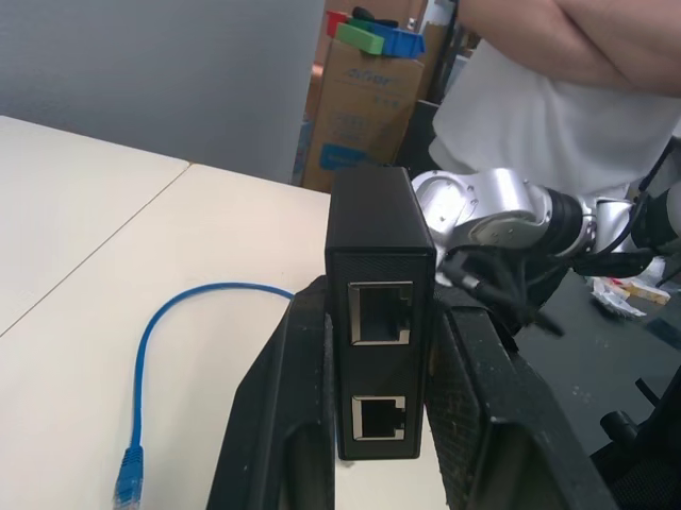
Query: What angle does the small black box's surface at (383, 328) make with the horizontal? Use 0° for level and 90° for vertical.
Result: 81°
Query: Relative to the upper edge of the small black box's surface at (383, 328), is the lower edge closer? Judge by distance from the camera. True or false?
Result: false
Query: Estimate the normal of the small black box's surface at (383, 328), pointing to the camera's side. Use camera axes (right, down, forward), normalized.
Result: x=-0.09, y=0.38, z=-0.92
